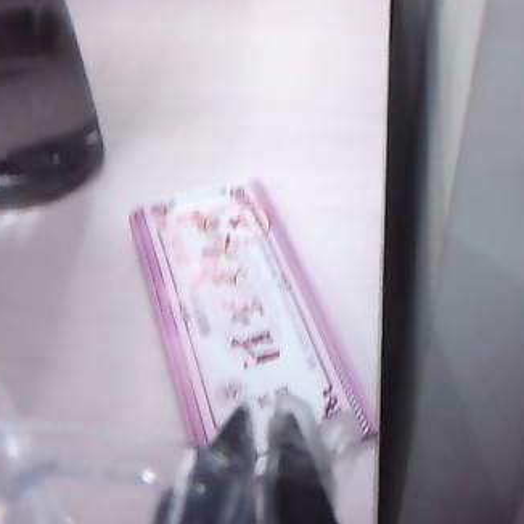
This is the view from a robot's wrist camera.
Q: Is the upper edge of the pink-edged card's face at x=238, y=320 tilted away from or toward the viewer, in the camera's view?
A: Away
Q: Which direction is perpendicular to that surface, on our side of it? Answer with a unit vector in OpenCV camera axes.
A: x=-0.04, y=-0.62, z=-0.78
